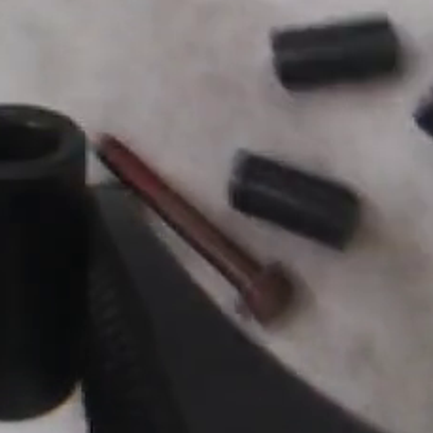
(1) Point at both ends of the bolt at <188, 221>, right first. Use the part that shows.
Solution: <285, 310> and <98, 140>
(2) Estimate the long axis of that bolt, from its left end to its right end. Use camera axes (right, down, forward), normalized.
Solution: x=0.73, y=0.64, z=-0.25
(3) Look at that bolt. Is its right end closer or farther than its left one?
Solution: Closer.
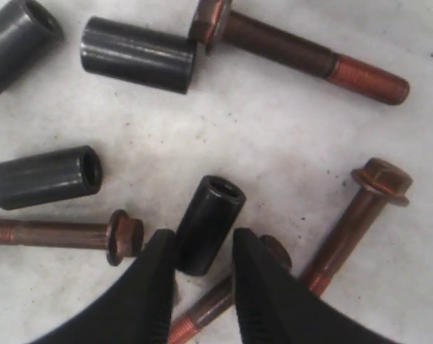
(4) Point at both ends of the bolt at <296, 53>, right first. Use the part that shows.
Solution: <407, 95> and <194, 14>
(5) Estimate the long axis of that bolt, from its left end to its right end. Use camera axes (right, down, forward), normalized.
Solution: x=0.94, y=0.29, z=0.19
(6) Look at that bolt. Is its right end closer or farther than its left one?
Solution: Farther.
